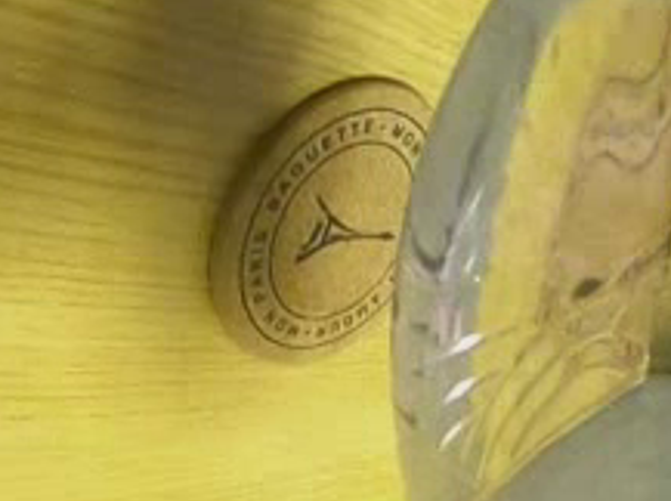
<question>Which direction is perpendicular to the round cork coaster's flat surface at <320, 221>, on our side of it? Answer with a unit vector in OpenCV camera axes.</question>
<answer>[0.69, 0.31, -0.66]</answer>
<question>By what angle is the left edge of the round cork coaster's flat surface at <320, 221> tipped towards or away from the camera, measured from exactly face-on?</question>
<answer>Towards the camera by 45°</answer>
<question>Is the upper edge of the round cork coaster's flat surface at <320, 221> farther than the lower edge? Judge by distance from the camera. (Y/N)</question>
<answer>N</answer>
